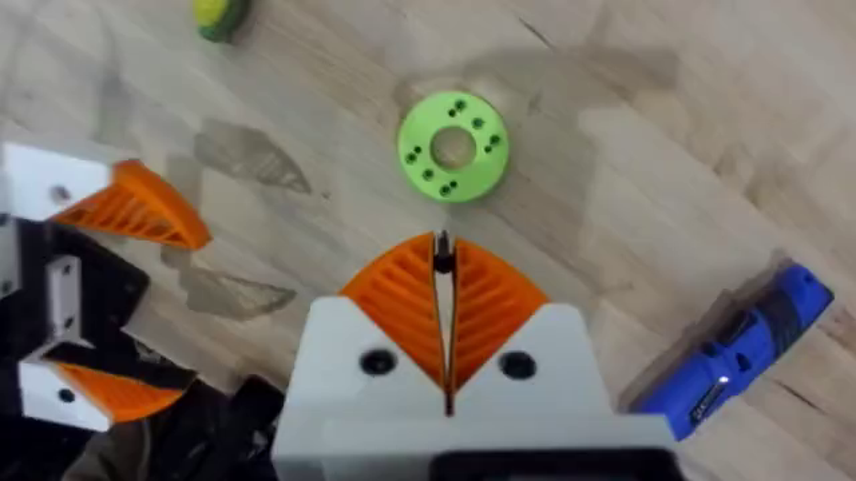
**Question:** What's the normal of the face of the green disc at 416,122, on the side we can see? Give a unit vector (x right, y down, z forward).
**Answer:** x=-0.08, y=0.36, z=-0.93

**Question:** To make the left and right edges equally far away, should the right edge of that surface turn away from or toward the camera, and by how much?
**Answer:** turn it 6° away from the camera

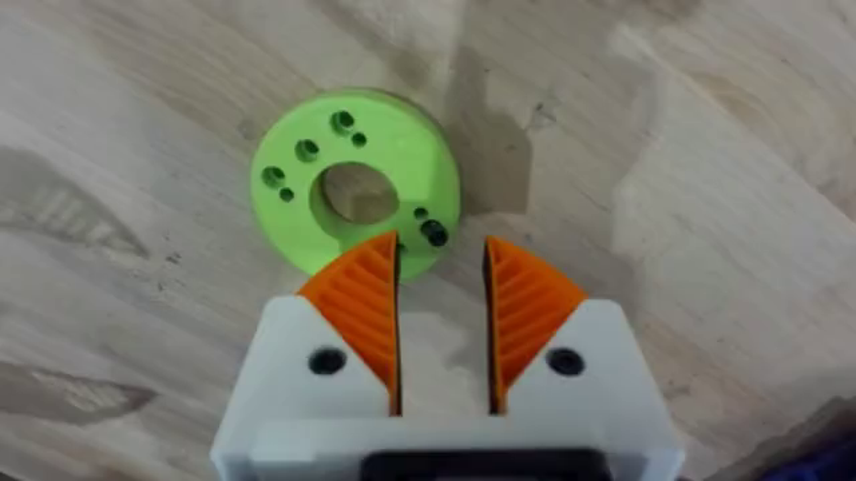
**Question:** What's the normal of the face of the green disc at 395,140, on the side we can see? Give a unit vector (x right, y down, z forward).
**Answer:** x=-0.03, y=0.47, z=-0.88

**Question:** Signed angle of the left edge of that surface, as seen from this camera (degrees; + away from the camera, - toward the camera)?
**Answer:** 5

